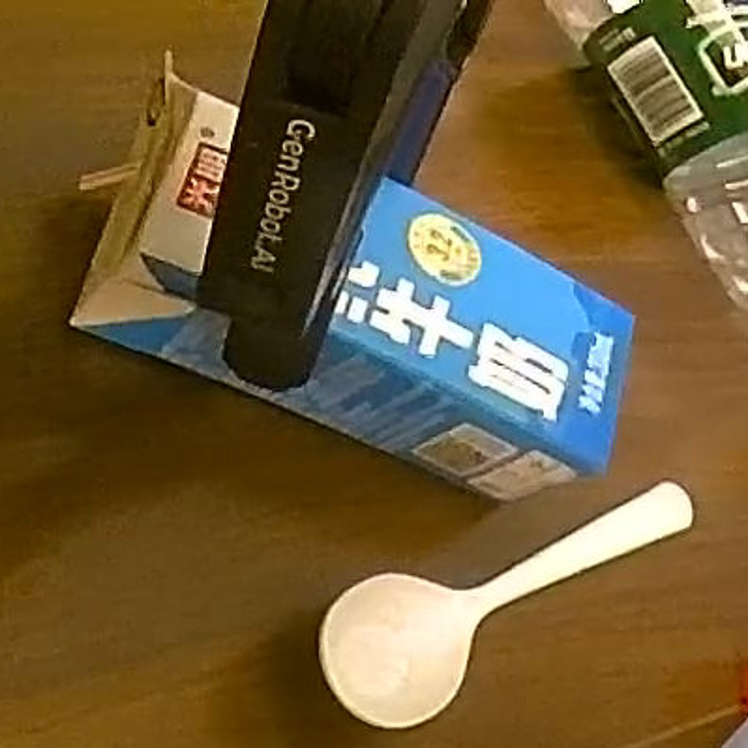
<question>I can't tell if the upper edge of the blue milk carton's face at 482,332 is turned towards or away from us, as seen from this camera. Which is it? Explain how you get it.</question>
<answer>Normal (right, down, forward): (0.55, -0.41, -0.73)
Result: away from us</answer>
